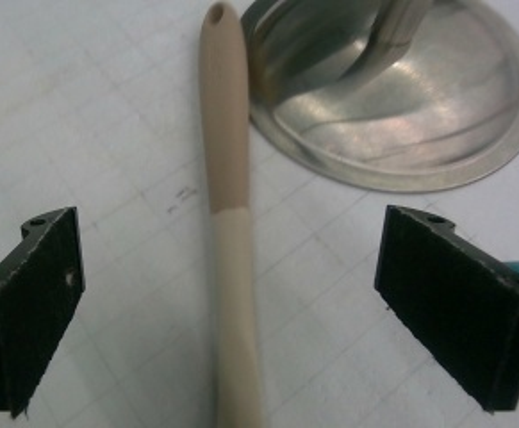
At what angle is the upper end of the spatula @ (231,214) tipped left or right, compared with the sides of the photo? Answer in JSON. {"direction": "left", "degrees": 3}
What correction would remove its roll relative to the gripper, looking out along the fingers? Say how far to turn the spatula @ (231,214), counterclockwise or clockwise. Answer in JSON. {"turn": "clockwise", "degrees": 2}
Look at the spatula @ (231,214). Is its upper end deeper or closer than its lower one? deeper
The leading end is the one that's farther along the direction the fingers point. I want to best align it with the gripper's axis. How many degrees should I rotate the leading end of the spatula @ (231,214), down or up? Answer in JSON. {"turn": "down", "degrees": 55}
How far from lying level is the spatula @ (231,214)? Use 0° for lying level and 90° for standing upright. 7°
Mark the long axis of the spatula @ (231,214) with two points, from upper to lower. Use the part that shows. (219,2) and (243,427)
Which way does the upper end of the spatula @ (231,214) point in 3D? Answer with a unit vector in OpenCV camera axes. x=-0.08, y=-0.95, z=0.30
